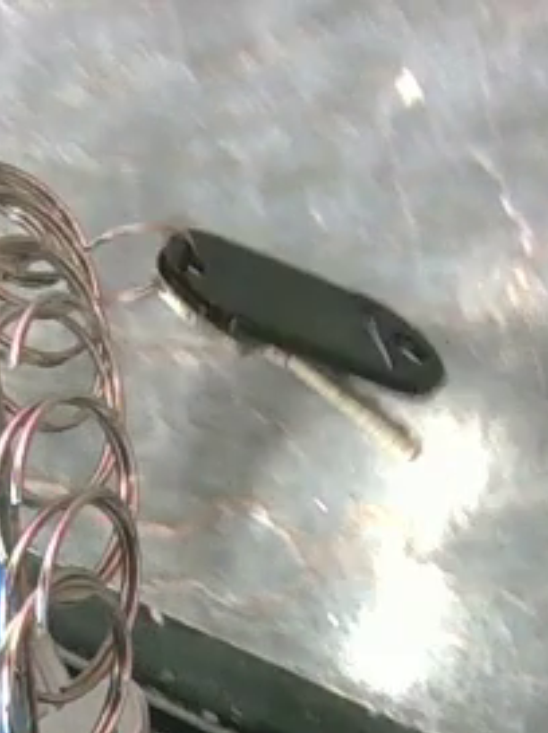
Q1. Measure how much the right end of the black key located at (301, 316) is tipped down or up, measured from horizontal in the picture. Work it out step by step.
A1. Ends: right (447, 376); left (157, 257)
Result: down by 22°

